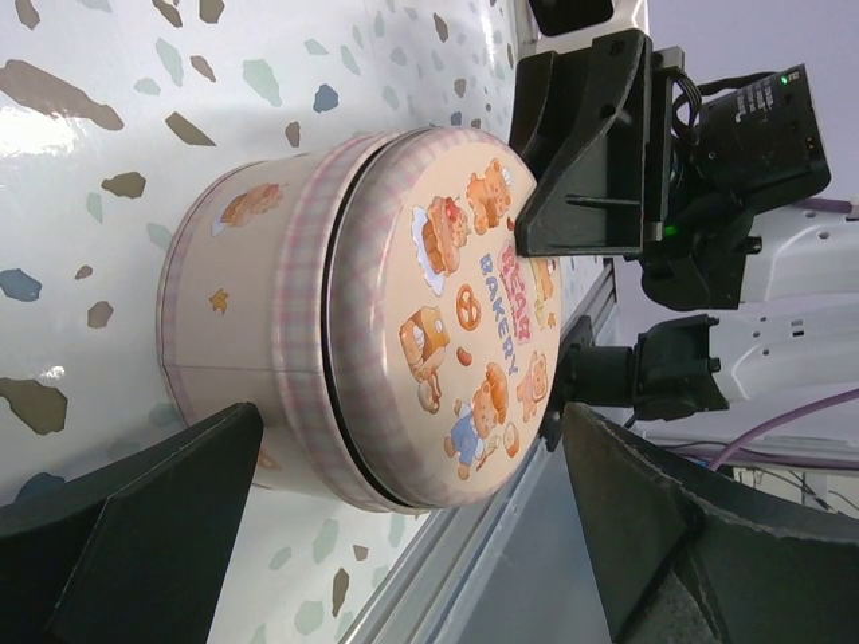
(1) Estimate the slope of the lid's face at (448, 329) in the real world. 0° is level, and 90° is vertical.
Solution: 5 degrees
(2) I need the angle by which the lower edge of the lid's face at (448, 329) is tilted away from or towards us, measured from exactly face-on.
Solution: 1 degree away
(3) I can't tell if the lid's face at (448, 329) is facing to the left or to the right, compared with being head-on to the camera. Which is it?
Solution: right
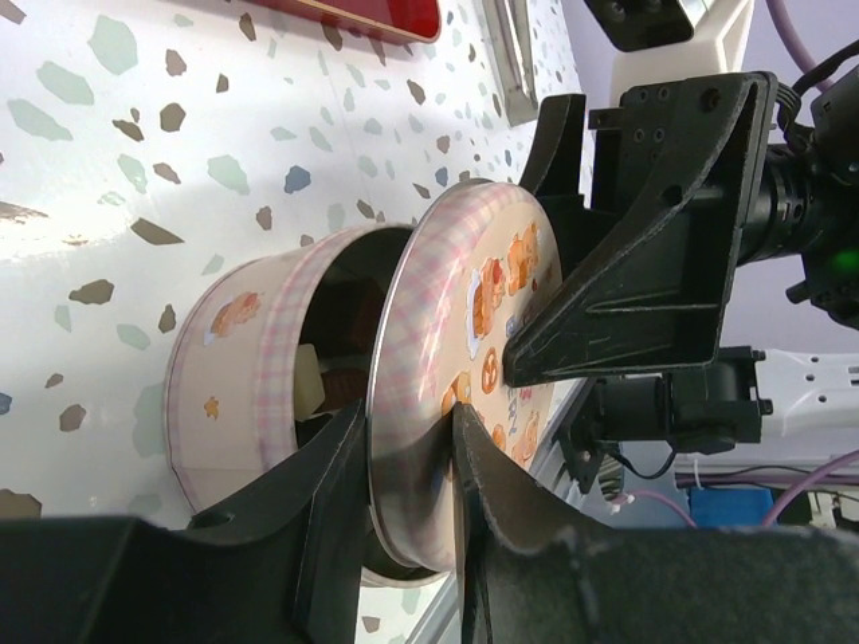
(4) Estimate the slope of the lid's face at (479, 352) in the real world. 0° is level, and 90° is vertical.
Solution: 18 degrees
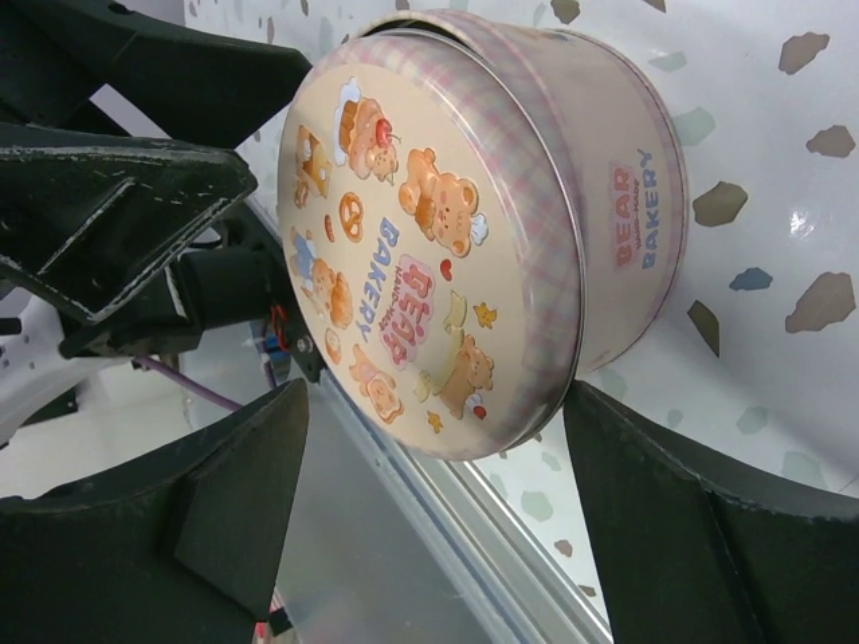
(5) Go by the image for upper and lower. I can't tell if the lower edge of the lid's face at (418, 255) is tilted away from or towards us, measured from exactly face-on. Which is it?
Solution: away
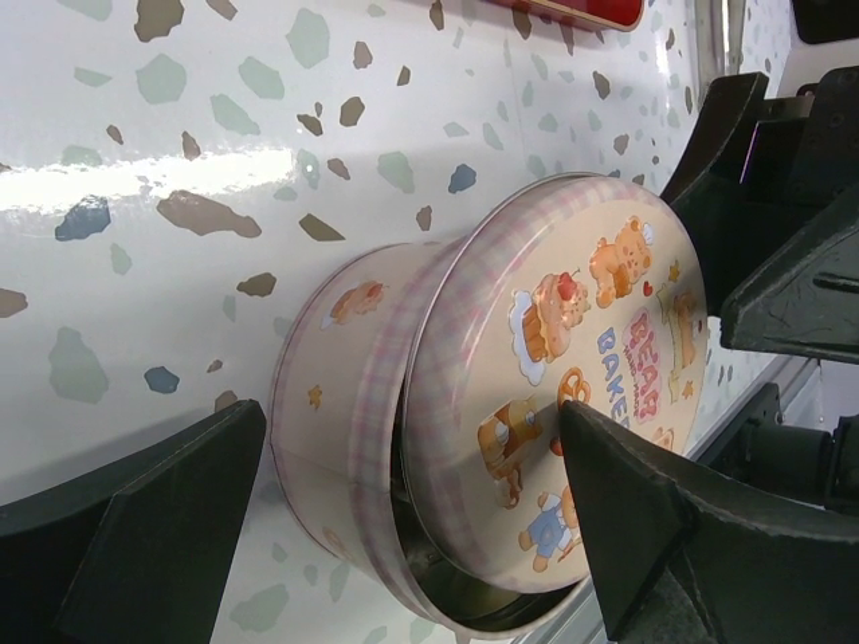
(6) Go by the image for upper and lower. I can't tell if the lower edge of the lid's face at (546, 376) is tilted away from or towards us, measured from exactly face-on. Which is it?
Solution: away
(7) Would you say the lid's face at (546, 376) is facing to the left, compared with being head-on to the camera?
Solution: no
